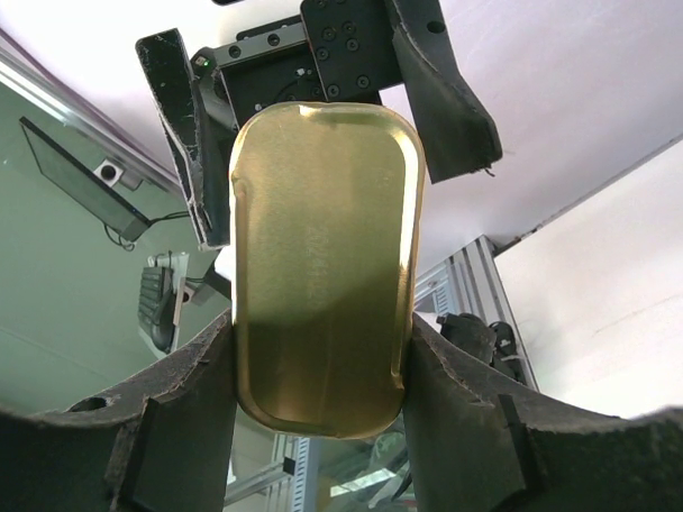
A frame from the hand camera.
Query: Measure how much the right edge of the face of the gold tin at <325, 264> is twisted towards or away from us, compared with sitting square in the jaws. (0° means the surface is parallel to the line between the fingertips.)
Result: towards us by 4°
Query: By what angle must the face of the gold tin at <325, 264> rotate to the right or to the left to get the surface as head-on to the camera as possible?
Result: turn it to the right by 4°
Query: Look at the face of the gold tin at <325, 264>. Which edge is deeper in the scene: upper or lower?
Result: the lower edge
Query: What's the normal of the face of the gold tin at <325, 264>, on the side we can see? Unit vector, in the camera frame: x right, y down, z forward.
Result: [-0.03, 0.19, -0.98]
